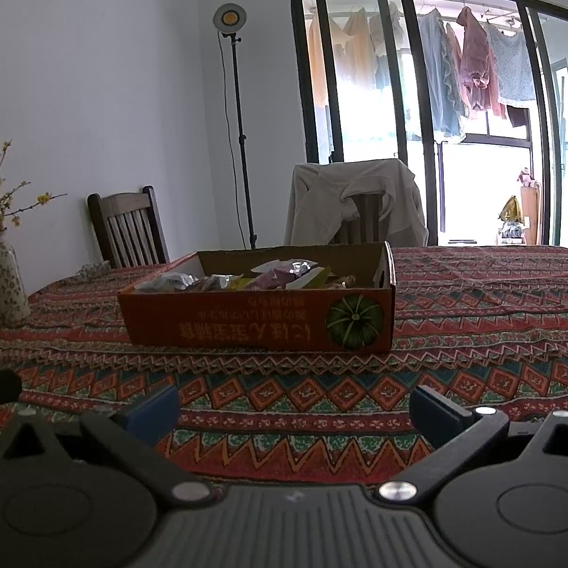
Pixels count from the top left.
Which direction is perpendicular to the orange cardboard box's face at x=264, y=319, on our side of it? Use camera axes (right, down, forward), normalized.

[-0.23, 0.34, -0.91]

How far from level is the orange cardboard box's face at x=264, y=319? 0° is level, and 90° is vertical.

89 deg

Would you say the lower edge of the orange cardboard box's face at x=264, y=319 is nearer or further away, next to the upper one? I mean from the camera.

Further away

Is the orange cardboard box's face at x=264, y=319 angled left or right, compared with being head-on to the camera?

Left

